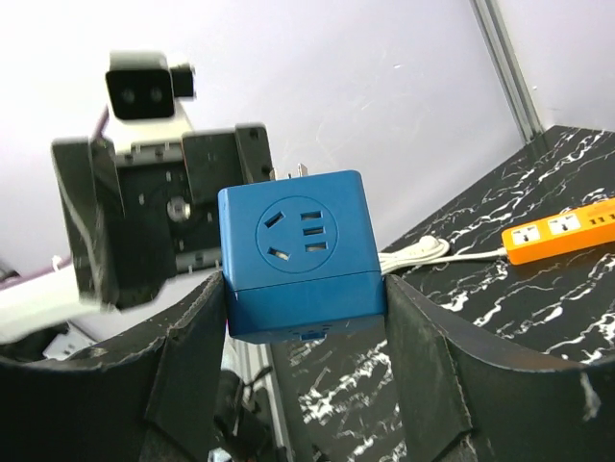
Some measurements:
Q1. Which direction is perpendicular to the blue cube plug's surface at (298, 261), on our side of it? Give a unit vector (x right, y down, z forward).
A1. [-0.01, -0.31, -0.95]

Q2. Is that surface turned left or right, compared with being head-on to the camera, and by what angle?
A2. 2 deg left

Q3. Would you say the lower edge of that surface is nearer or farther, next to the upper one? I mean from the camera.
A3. nearer

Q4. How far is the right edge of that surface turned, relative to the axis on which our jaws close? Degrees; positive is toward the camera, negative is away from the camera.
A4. 0

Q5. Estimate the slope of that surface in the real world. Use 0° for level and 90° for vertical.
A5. 52 deg

